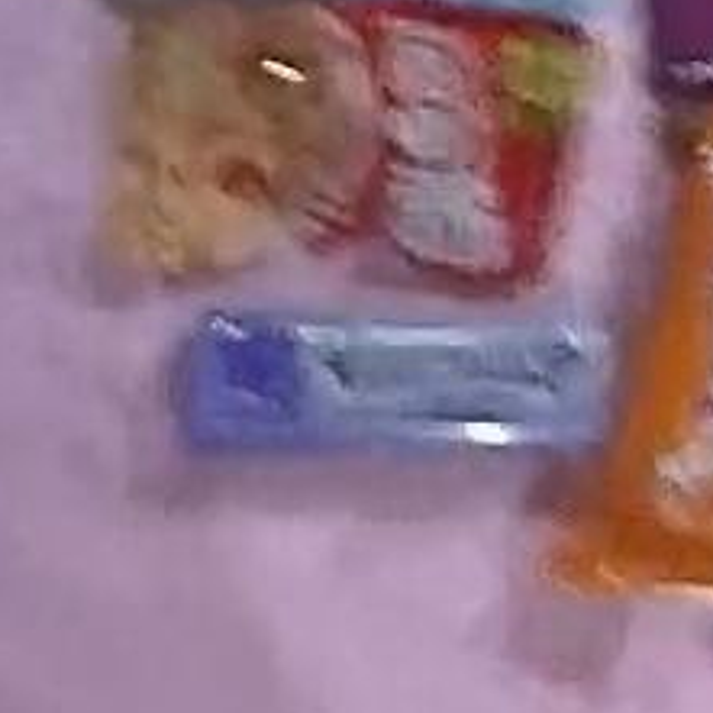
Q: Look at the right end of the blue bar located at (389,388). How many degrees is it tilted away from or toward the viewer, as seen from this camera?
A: Away by 9 degrees.
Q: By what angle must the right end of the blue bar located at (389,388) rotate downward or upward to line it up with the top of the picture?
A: Turn it down by 2 degrees.
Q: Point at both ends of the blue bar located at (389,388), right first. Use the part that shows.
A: (609,377) and (169,390)
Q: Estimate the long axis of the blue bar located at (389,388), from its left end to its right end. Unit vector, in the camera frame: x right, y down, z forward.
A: [0.99, -0.02, 0.13]
